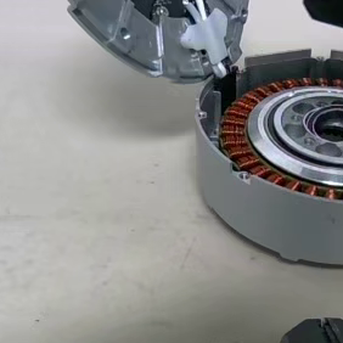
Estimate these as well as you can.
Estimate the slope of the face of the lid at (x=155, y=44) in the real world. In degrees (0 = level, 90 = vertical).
55 deg.
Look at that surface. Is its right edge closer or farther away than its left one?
Farther away.
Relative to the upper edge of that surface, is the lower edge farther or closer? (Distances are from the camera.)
Closer.
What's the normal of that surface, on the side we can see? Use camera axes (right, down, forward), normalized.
[0.64, -0.24, -0.73]
